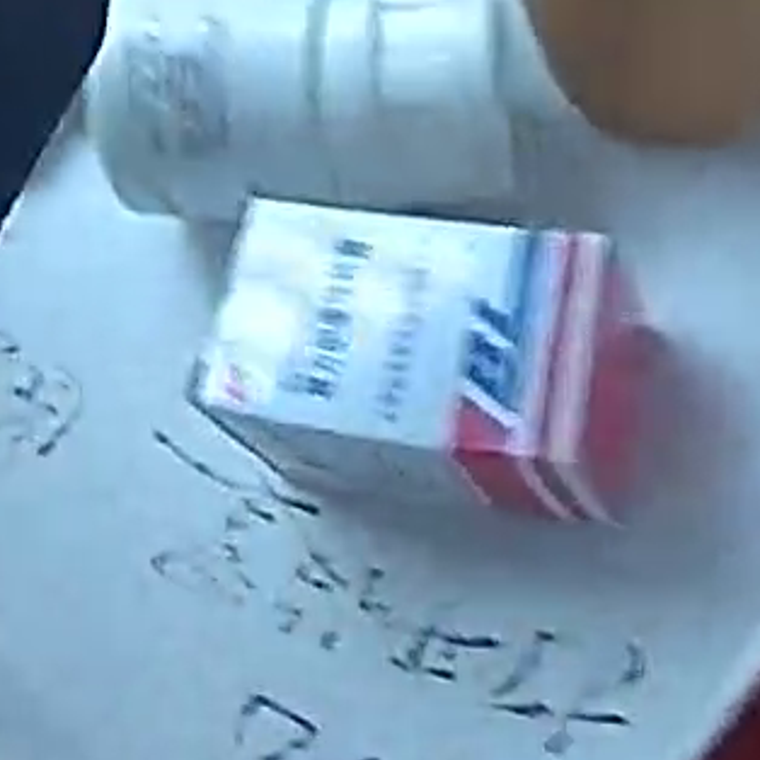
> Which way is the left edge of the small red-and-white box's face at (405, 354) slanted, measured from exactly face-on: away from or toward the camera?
away
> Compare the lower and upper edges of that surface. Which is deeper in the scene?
upper
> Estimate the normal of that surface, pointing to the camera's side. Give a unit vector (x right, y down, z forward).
(-0.27, -0.34, -0.90)
